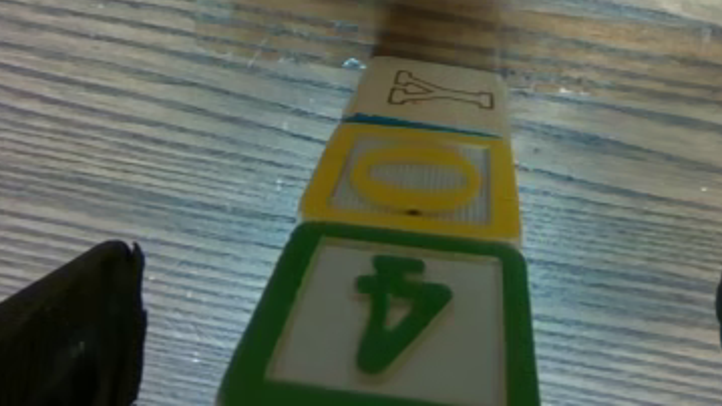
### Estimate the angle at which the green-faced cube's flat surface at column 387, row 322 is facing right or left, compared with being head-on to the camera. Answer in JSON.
{"direction": "right", "degrees": 6}

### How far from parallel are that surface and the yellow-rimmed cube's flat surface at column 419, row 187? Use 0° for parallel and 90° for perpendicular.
1 degree

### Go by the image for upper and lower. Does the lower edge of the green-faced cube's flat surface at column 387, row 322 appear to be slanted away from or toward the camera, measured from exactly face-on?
Toward

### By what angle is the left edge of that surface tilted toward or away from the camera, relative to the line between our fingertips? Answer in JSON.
{"direction": "toward", "degrees": 7}

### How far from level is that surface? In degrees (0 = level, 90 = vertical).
88 degrees

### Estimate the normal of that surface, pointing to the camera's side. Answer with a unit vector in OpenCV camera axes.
[0.06, -0.82, -0.56]

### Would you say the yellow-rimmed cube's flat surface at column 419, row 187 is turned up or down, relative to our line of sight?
Up

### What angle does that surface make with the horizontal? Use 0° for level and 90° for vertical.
88 degrees

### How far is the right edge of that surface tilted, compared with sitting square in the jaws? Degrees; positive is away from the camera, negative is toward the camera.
6

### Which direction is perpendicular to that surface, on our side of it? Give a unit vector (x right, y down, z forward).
[0.06, -0.83, -0.55]

